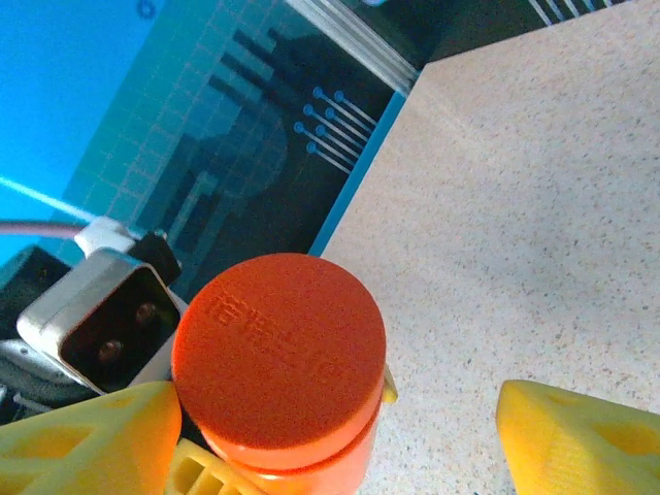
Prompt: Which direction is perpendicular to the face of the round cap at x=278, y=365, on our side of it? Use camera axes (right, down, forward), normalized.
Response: [-0.02, -0.62, -0.78]

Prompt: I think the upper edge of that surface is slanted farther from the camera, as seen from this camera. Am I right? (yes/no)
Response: Yes.

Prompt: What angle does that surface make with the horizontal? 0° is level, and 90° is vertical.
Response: 51°.

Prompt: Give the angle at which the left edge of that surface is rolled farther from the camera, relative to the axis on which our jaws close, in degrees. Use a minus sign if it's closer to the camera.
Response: 0

